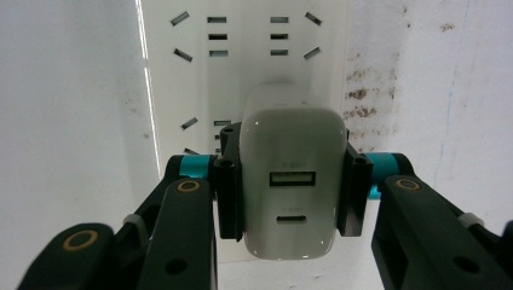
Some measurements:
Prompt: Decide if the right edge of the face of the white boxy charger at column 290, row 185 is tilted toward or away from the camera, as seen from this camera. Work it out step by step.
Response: Normal (right, down, forward): (0.07, 0.34, -0.94)
Result: away

